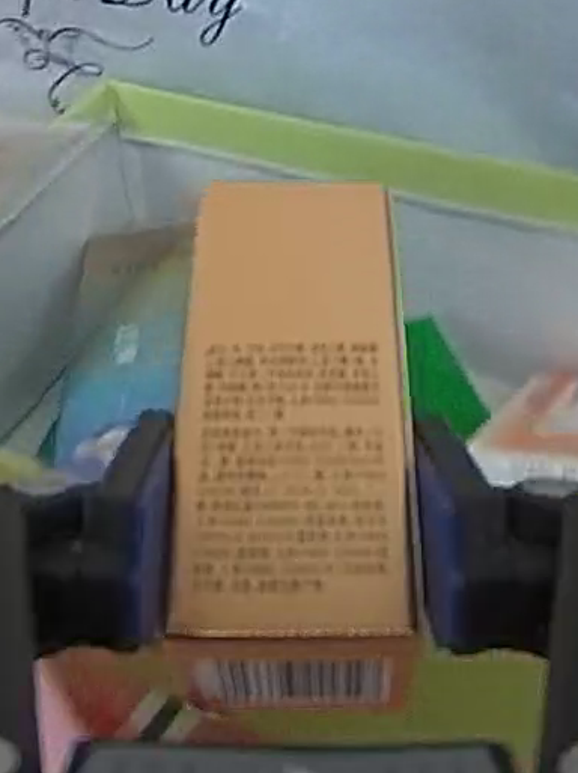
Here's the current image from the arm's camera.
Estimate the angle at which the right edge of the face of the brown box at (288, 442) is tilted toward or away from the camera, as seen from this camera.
toward the camera by 3 deg
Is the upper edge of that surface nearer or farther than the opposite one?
farther
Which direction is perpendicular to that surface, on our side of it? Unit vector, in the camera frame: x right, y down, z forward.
[-0.05, -0.56, -0.83]
